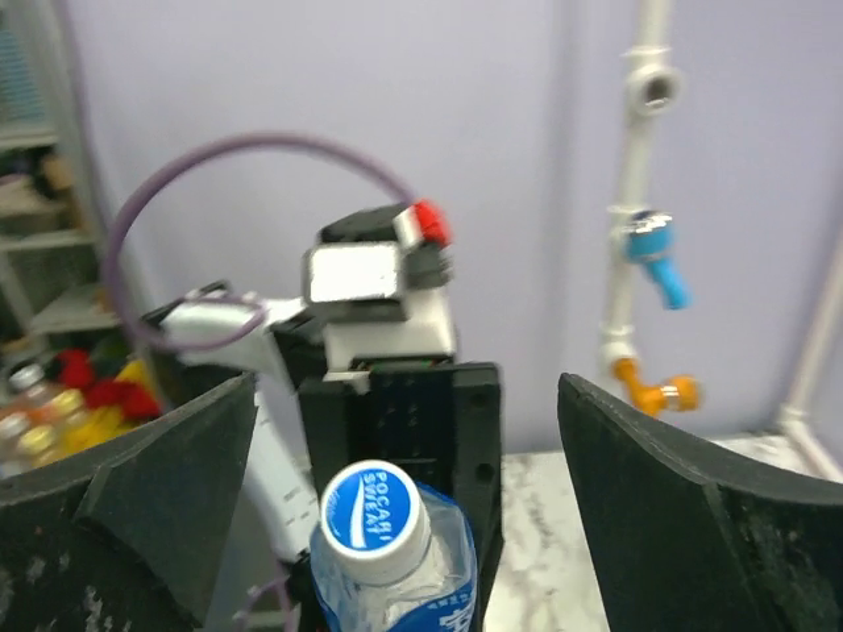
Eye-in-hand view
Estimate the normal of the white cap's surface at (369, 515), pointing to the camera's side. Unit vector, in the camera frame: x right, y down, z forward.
[-0.10, -0.59, -0.80]

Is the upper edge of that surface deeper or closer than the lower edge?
deeper

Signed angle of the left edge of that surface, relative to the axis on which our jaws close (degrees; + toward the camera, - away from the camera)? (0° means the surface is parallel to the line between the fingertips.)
-4

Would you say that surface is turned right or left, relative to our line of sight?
left

